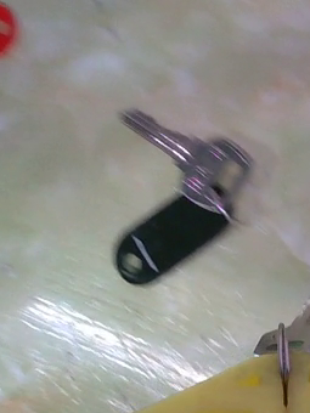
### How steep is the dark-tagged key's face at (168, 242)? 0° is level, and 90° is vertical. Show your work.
Normal (right, down, forward): x=-0.40, y=-0.02, z=-0.92
Up: x=-0.35, y=0.00, z=-0.94
Result: 3°

